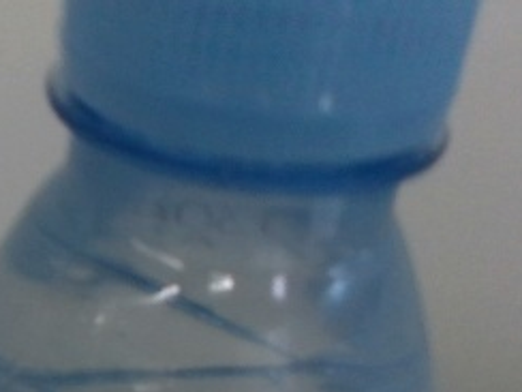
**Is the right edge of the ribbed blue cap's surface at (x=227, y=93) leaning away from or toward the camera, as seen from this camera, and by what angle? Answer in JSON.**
{"direction": "away", "degrees": 9}

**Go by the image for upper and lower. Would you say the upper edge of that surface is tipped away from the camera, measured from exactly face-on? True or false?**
False

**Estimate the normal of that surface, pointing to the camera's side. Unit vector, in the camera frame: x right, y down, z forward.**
[0.18, 0.35, -0.92]

